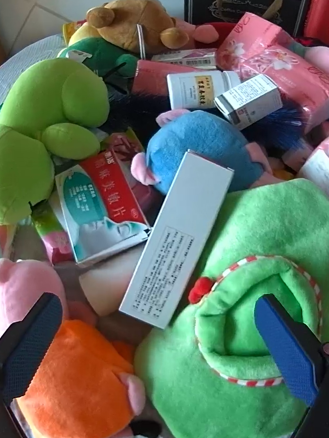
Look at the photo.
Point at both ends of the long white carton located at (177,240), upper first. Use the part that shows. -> (211,158) and (140,322)
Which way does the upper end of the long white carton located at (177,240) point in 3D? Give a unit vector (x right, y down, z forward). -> [0.39, -0.92, -0.09]
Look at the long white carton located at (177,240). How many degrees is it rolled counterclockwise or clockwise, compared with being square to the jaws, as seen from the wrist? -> 22° CW.
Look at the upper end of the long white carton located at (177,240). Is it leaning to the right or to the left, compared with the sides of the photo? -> Right.
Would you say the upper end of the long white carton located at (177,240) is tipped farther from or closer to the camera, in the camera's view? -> Closer.
